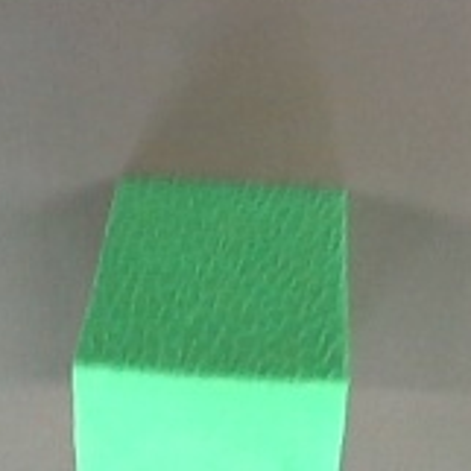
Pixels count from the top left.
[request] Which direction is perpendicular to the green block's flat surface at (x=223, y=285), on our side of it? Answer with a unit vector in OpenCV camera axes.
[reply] [0.01, -0.72, -0.70]
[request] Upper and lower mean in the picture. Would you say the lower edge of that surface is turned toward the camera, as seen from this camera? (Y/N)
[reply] Y
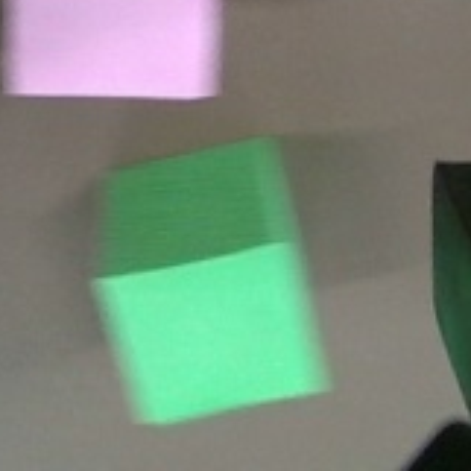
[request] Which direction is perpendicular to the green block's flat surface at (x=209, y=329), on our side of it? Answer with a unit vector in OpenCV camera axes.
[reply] [0.03, 0.59, -0.80]
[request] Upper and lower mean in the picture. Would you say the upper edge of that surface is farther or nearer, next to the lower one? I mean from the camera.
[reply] nearer
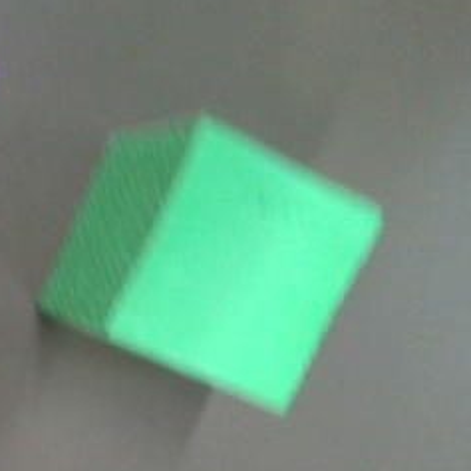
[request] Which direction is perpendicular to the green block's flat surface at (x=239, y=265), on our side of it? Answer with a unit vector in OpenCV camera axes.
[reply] [0.50, 0.05, -0.86]
